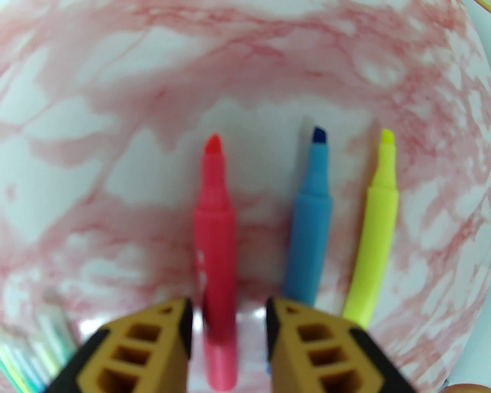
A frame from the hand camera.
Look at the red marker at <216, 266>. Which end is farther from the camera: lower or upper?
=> lower
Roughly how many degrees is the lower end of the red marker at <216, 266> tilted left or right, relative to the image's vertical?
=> 2° right
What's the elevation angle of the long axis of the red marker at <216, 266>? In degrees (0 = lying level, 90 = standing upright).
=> 3°
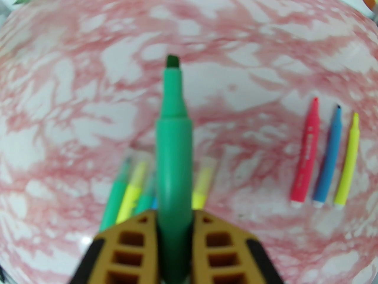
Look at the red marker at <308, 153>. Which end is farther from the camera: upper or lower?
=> upper
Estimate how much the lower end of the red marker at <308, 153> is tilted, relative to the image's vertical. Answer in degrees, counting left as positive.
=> 10
